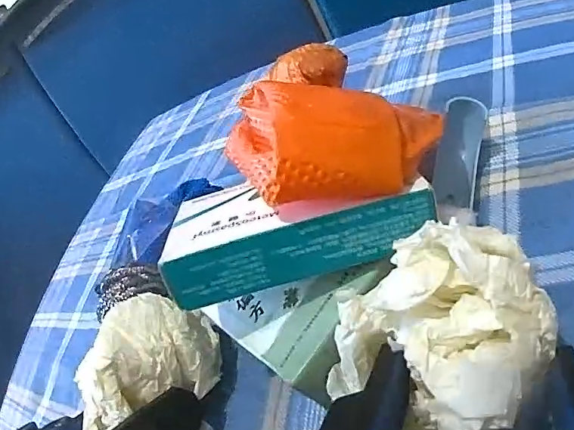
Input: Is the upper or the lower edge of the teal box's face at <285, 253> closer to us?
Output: the upper edge
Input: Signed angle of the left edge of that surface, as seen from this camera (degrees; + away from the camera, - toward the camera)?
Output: -1
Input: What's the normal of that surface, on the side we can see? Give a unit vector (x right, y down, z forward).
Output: x=0.02, y=0.39, z=-0.92
